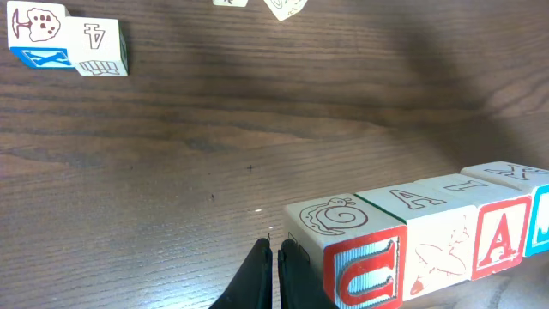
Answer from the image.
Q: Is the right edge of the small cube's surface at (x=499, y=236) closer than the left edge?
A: no
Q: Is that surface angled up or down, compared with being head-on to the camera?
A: down
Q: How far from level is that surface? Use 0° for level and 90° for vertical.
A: 19°
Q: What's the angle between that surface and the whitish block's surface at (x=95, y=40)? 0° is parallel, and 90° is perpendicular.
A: 17°
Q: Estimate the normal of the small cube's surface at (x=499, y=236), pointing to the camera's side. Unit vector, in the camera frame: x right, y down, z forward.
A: (0.33, 0.17, -0.93)
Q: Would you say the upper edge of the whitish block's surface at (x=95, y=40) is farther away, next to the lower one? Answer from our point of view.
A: yes
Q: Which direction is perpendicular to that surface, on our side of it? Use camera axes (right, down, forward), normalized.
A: (0.31, -0.13, -0.94)
